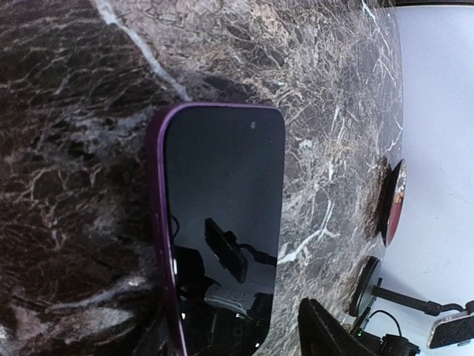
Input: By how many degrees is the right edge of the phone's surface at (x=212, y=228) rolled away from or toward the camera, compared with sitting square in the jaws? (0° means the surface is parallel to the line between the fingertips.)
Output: 48° away.
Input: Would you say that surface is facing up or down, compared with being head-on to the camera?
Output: Down.
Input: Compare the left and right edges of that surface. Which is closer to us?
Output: Left.
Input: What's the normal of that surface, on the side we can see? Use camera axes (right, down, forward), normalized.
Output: [0.75, 0.15, -0.64]
